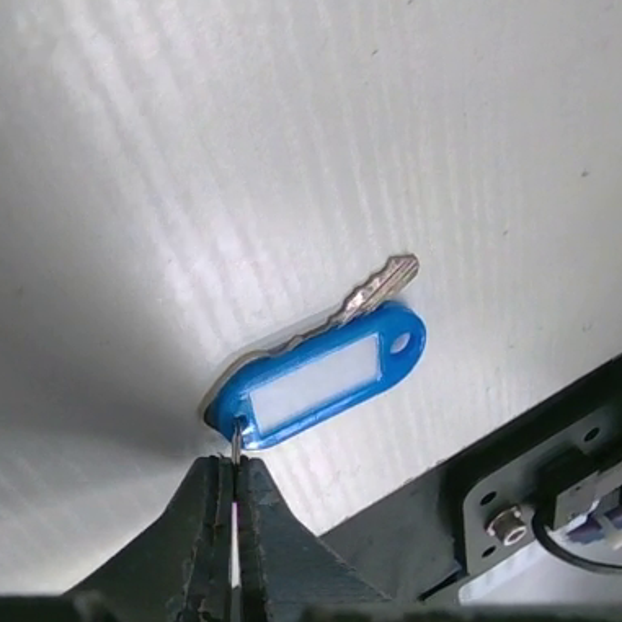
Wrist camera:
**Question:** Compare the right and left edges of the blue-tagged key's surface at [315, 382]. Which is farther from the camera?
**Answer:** The right edge.

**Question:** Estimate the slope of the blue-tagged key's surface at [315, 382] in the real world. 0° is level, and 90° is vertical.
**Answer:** 1°.

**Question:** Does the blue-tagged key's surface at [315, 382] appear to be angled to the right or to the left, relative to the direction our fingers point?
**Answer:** To the right.

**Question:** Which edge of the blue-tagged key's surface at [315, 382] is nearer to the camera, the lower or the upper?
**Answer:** The upper edge.

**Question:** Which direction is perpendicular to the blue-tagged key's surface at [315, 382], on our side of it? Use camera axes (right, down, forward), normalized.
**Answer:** (0.49, 0.57, -0.66)

